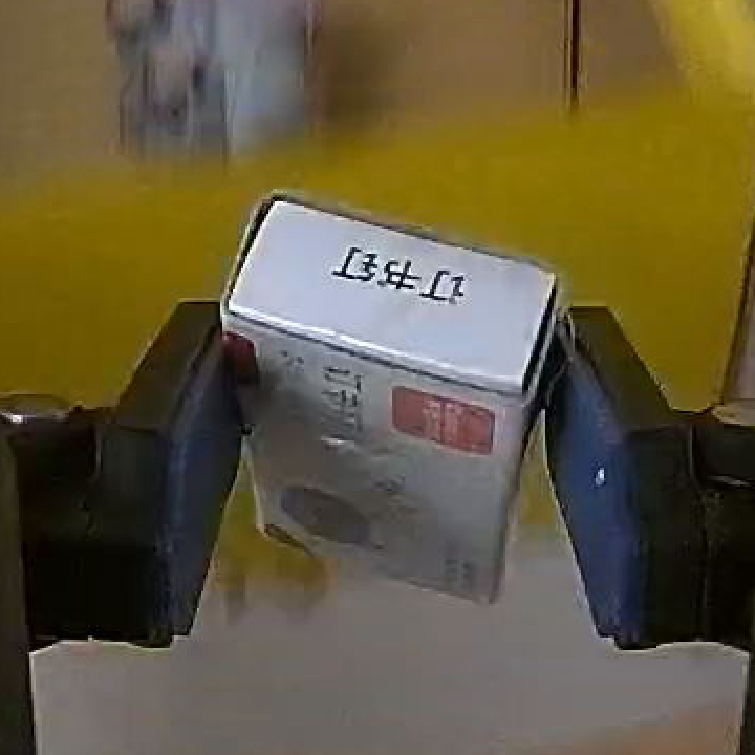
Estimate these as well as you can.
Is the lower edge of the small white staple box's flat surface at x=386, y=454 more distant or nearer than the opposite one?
More distant.
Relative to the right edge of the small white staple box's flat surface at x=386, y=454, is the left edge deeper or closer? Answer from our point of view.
Deeper.
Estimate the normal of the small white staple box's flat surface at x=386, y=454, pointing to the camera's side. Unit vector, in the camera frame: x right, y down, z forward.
(-0.32, 0.75, -0.58)
